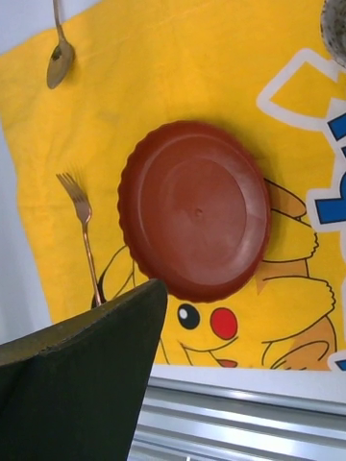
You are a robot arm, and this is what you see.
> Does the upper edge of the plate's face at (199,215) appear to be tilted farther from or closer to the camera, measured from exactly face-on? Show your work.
Normal (right, down, forward): x=-0.62, y=0.17, z=-0.77
Result: Closer to the camera
